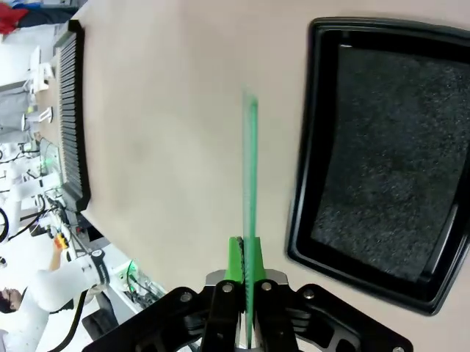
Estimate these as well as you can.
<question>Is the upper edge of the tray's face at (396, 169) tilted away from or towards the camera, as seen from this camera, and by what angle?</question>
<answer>9° towards.</answer>
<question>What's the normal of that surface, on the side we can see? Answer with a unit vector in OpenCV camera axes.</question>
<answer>[-0.67, 0.18, -0.72]</answer>
